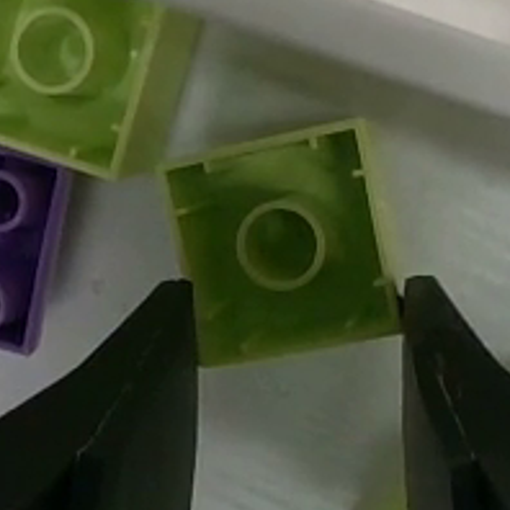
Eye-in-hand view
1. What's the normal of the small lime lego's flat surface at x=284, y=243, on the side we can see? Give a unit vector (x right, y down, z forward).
(-0.19, 0.02, -0.98)
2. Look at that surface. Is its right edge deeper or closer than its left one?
Closer.
